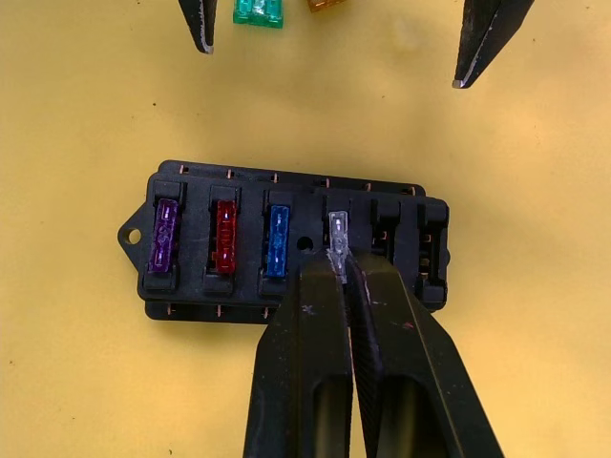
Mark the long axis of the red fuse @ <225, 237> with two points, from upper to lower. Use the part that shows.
<227, 201> and <224, 273>
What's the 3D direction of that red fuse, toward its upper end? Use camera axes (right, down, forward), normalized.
(0.03, -1.00, 0.07)
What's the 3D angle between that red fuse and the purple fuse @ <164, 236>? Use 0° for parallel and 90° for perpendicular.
6°
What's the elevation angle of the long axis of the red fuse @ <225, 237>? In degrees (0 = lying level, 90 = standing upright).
2°
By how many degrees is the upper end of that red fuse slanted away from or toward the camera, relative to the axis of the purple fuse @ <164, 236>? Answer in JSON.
{"direction": "toward", "degrees": 5}
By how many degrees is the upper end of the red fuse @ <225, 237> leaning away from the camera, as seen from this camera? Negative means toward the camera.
2
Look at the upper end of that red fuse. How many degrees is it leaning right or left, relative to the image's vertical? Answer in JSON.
{"direction": "right", "degrees": 3}
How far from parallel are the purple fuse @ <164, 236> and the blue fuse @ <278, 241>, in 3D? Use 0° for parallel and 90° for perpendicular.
2°
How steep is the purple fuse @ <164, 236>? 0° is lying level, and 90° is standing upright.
3°
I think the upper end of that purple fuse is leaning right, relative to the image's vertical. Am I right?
Yes
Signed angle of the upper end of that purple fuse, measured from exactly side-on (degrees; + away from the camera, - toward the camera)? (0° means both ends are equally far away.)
6
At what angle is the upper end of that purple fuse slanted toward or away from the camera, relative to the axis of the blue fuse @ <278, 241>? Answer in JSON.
{"direction": "away", "degrees": 1}
